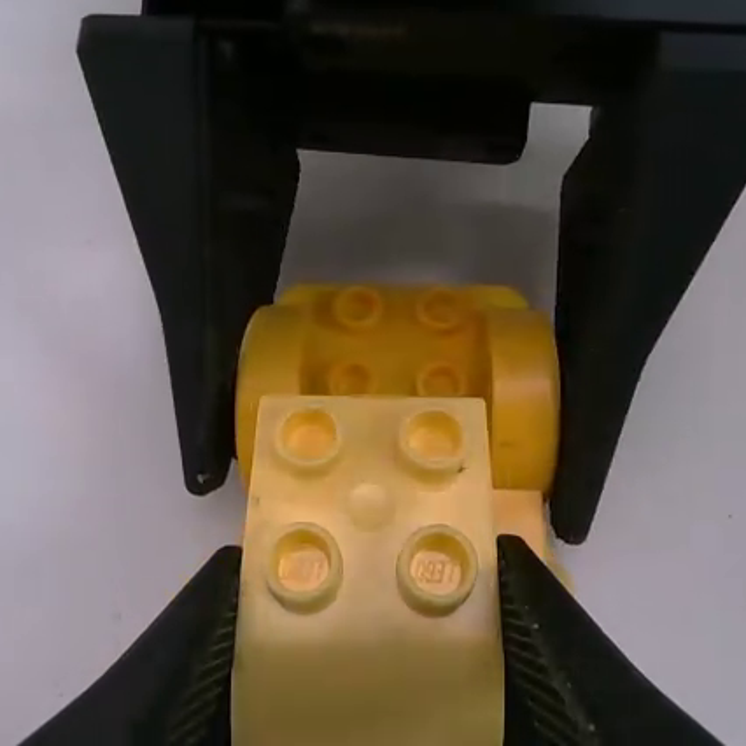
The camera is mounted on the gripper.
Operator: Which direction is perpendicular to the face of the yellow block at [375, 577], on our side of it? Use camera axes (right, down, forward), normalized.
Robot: x=0.00, y=-0.49, z=-0.87
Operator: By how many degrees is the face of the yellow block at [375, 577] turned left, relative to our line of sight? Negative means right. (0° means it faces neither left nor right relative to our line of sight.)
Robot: 0
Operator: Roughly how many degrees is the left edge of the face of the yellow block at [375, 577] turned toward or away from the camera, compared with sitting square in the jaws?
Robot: 0 deg.
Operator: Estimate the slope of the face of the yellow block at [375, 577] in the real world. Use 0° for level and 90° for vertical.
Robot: 4 deg.
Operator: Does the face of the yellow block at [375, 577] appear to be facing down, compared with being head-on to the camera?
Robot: No.
